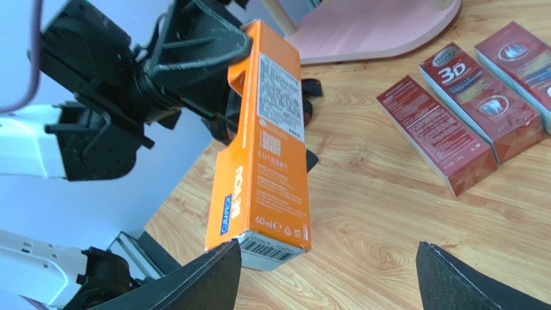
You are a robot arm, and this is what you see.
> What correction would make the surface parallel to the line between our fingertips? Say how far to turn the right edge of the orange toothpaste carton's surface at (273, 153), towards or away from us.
Turn it 47 degrees towards us
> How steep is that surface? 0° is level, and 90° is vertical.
76 degrees
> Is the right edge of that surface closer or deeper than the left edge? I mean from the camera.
Deeper
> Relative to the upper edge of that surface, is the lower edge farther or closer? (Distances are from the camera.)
Closer
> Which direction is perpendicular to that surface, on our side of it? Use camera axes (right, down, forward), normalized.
(0.64, -0.49, -0.59)
